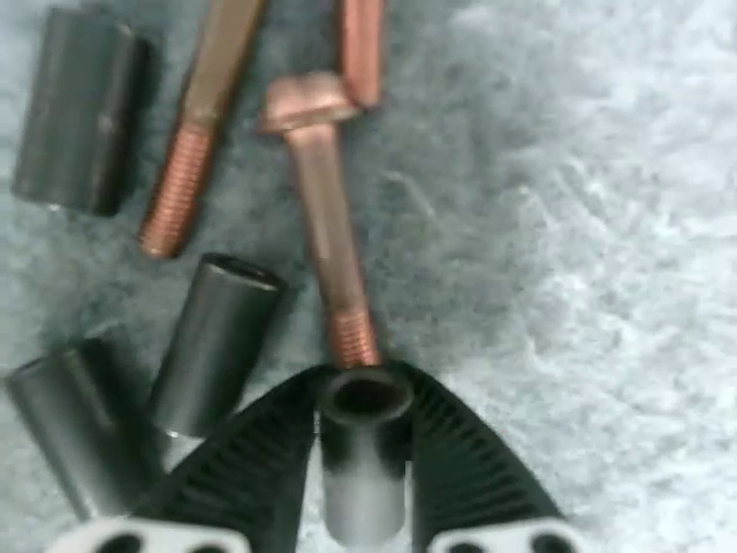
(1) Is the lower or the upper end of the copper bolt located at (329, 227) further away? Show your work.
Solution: Ends: lower (360, 368); upper (296, 76)
Axis, upper to lower (right, down, forward): [0.19, 0.95, 0.24]
Result: lower
